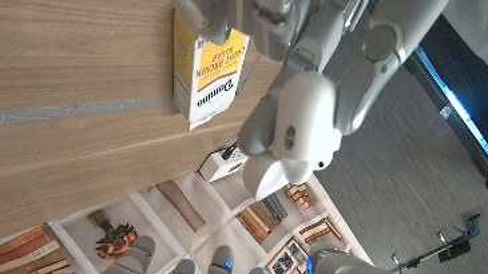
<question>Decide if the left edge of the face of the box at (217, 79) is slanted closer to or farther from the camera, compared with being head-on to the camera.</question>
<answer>Closer.</answer>
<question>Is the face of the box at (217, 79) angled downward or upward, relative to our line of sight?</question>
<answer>Down.</answer>
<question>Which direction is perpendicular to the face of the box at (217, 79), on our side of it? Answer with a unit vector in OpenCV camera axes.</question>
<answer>(0.56, 0.77, -0.31)</answer>
